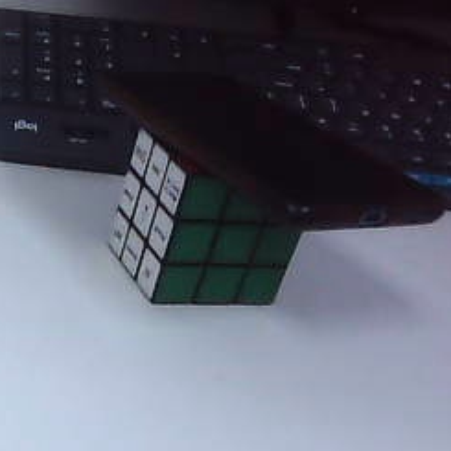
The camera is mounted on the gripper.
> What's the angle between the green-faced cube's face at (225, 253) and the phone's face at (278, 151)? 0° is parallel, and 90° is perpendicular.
88 deg
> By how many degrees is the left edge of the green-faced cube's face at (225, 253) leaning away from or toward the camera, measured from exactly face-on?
28 deg toward
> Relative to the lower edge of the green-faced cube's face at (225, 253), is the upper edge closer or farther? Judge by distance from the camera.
closer
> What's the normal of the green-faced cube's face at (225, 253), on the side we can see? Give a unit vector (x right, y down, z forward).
[0.42, 0.43, -0.80]
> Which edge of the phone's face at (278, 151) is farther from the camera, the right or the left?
right
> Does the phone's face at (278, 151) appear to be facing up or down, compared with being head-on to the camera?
up
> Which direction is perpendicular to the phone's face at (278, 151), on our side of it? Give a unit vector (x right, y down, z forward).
[0.27, -0.88, -0.38]
